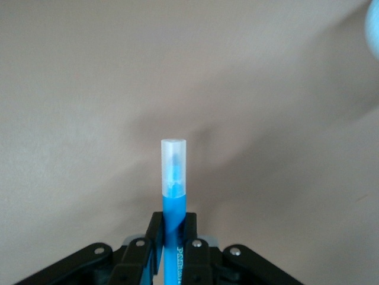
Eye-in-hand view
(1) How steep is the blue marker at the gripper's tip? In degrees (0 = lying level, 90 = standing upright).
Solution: 4 degrees
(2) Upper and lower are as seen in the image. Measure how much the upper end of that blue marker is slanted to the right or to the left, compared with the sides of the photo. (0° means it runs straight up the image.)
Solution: 0 degrees
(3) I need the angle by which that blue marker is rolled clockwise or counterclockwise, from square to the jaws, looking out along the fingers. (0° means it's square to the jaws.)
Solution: Clockwise by 1 degree
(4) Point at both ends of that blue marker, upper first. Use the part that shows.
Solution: <174, 139> and <173, 284>
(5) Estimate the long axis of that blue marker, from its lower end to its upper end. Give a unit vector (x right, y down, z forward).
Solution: [0.01, -1.00, -0.01]
